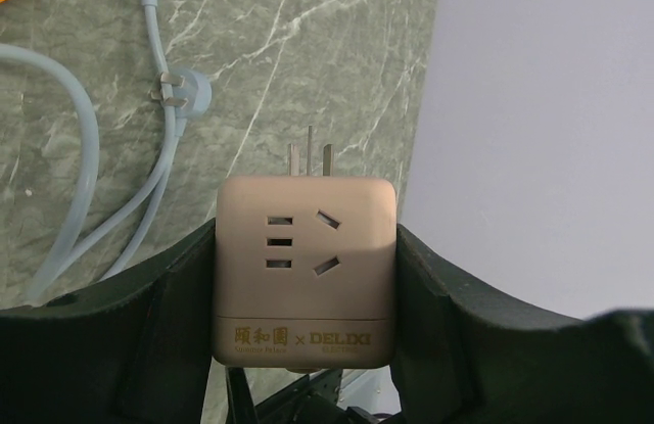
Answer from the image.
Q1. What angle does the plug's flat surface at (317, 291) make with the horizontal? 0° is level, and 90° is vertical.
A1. 58 deg

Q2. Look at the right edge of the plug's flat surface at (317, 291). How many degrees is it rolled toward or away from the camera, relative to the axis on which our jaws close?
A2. 1 deg away

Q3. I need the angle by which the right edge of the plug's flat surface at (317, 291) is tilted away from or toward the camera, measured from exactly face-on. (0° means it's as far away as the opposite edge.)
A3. 0 deg

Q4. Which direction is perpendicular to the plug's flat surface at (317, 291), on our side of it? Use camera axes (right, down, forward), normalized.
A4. (0.02, -0.08, -1.00)

